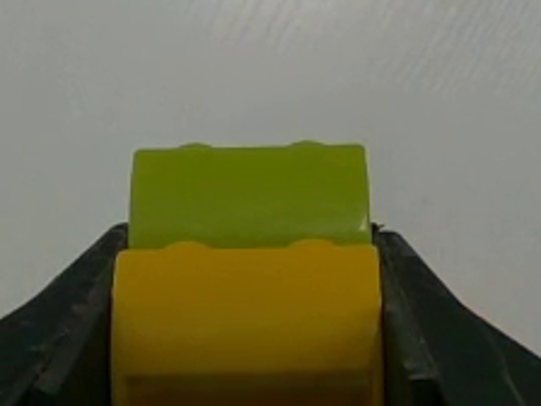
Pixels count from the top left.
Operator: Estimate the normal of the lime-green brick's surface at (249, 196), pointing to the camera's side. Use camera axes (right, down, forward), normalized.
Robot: (-0.01, -0.46, -0.89)
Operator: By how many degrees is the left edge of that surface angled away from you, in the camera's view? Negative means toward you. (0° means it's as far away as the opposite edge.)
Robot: 2
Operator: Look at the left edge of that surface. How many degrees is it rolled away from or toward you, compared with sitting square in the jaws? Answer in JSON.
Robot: {"direction": "toward", "degrees": 1}
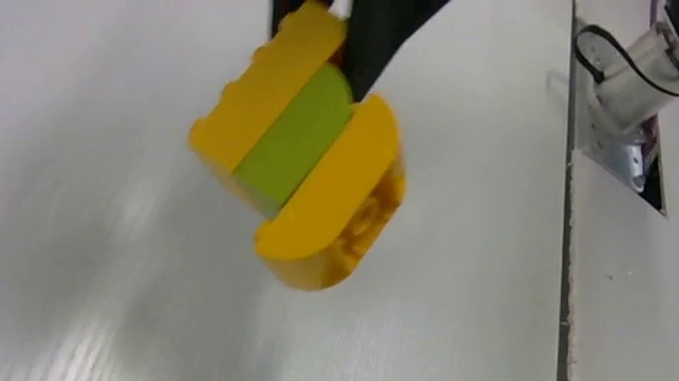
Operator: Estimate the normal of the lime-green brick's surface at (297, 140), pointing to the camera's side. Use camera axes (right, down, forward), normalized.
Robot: (-0.17, -0.47, -0.87)
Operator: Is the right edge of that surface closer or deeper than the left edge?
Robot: closer
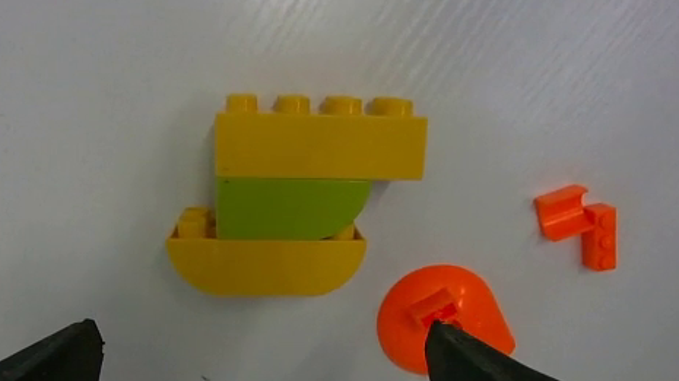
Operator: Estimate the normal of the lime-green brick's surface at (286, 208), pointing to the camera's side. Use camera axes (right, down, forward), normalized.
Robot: (0.14, 0.21, -0.97)
